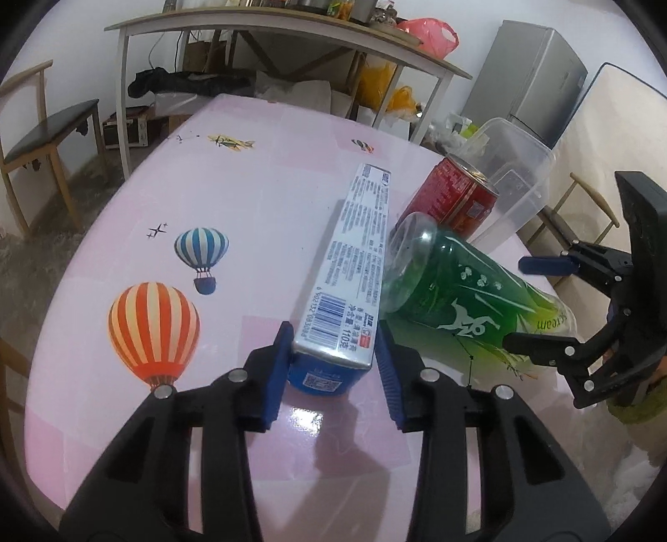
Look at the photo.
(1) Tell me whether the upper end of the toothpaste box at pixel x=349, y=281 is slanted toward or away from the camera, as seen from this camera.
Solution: away from the camera
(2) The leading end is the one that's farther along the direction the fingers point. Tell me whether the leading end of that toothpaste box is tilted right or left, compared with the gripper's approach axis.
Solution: right
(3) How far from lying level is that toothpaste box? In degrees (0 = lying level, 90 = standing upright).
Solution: 1°
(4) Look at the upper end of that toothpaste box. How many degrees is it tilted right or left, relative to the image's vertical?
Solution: right by 13°
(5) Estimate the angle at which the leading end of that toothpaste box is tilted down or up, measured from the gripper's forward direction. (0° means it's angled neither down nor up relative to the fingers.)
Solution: up by 30°
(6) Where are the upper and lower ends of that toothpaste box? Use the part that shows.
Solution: x=374, y=165 and x=321, y=396
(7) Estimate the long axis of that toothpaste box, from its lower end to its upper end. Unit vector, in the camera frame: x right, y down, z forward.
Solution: x=0.21, y=-0.70, z=0.68
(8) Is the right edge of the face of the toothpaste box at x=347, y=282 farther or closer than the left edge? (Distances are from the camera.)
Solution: farther
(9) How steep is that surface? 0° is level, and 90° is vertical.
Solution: 2°
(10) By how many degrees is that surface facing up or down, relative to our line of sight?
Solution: up by 40°
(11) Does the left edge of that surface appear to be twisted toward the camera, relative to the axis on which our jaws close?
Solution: yes
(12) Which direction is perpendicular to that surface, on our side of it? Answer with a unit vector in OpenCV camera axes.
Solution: x=0.25, y=-0.64, z=-0.72
